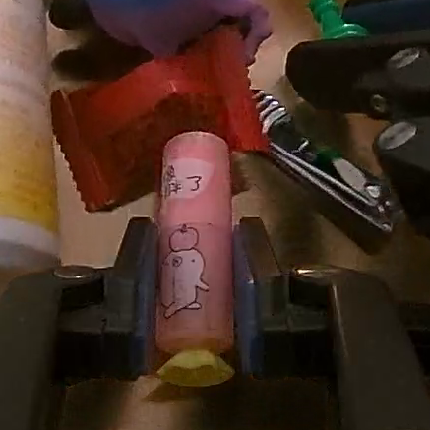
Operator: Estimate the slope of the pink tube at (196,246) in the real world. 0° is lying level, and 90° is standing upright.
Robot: 17 degrees
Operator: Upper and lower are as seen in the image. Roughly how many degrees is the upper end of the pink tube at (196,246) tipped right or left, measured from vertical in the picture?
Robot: right by 1 degree
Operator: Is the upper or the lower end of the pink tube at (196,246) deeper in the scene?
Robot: upper
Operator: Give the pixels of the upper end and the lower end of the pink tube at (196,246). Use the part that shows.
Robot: (198,131) and (194,362)
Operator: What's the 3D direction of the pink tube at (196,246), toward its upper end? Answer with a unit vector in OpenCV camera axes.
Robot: (0.00, -0.79, 0.62)
